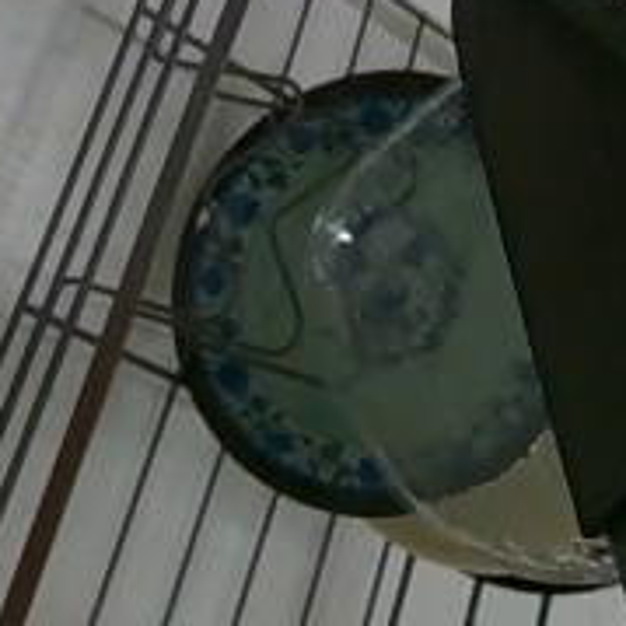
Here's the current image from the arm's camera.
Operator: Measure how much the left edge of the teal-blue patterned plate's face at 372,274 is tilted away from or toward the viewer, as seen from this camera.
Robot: away by 7°
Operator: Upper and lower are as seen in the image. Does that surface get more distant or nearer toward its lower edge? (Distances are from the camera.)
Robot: nearer
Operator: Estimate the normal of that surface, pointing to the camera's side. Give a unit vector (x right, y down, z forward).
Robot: [-0.15, -0.28, -0.95]
